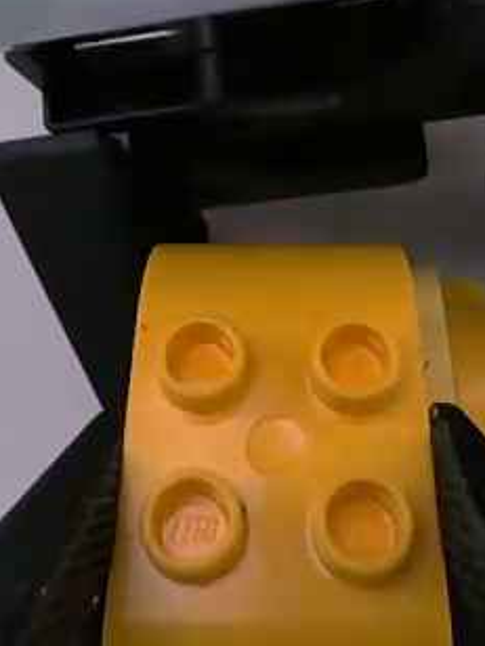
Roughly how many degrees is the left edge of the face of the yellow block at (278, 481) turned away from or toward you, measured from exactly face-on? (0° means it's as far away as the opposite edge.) away from me by 2 deg
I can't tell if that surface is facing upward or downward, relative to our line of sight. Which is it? upward
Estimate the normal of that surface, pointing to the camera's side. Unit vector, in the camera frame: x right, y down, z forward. (-0.07, -0.35, -0.94)
